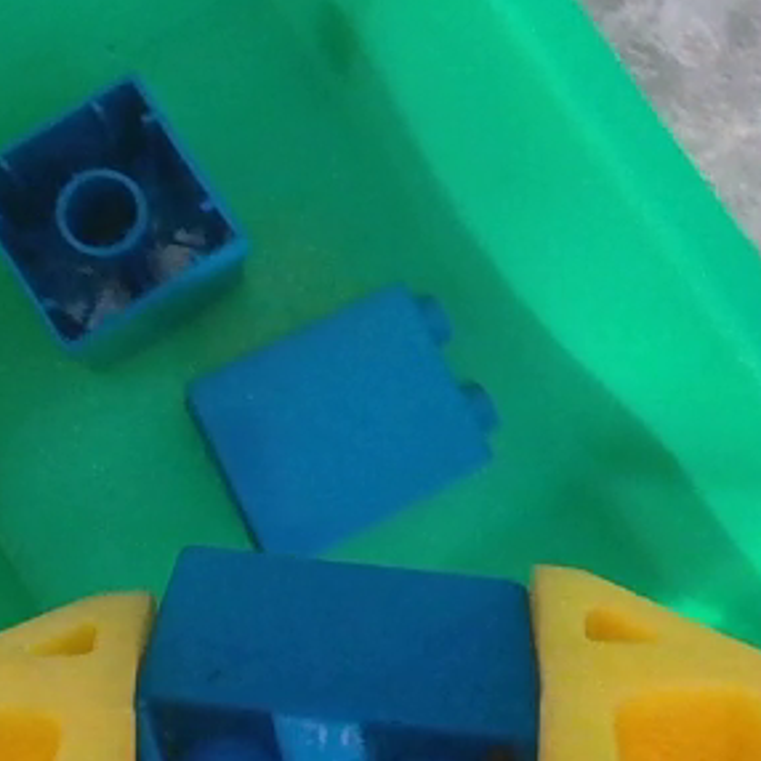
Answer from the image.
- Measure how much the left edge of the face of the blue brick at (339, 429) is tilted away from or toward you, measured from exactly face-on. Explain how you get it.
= Normal (right, down, forward): x=0.19, y=-0.05, z=-0.98
Result: 9 degrees toward.
